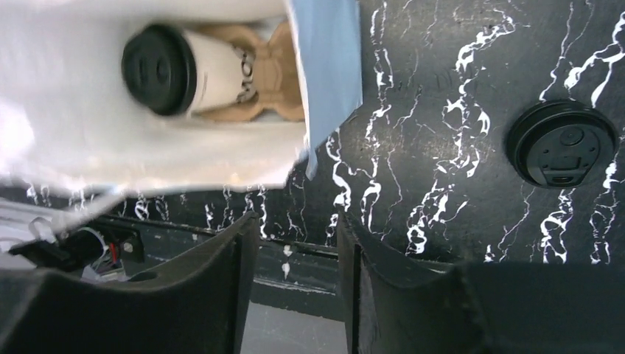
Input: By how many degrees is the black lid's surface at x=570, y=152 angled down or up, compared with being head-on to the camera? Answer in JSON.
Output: {"direction": "down", "degrees": 26}
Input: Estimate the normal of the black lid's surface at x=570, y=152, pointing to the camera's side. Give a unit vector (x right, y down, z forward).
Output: x=-0.23, y=0.46, z=-0.86
